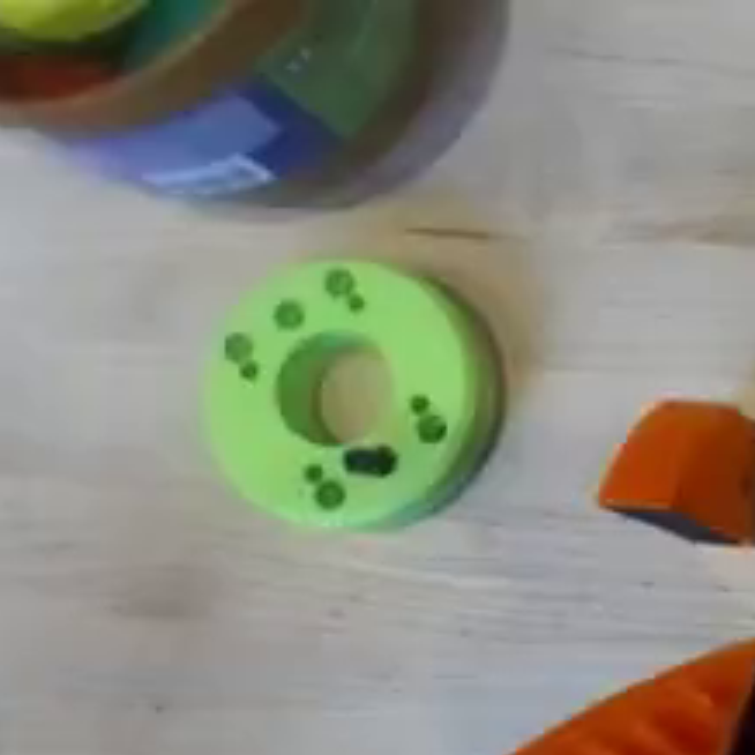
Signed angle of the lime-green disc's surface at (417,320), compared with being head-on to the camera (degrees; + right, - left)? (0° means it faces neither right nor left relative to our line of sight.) -28
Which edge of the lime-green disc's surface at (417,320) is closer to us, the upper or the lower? lower
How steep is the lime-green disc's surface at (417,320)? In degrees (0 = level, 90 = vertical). 1 degree
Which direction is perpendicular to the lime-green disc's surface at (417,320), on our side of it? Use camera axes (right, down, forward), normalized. (-0.48, -0.22, -0.85)
